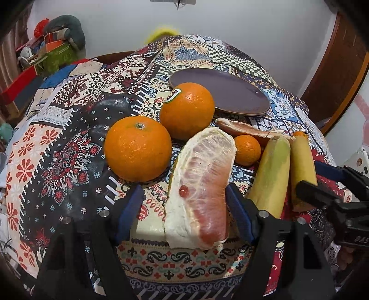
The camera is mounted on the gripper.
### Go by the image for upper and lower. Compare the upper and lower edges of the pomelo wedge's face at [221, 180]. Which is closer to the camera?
Lower

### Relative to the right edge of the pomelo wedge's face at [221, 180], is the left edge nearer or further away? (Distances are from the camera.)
Nearer

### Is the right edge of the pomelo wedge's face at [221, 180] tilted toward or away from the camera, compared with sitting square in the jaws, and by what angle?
Away by 6 degrees

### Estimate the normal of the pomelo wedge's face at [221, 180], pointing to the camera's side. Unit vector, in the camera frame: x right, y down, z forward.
[0.12, -0.51, -0.85]

